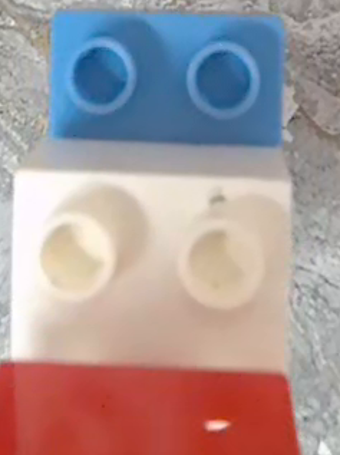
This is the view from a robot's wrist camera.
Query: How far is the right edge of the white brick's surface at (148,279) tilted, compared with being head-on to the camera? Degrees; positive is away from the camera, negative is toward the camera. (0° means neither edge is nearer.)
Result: -6
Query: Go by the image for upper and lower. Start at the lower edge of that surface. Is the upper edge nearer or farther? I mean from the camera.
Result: nearer
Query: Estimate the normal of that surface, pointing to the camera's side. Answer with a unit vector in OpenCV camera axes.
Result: (-0.07, 0.32, -0.95)
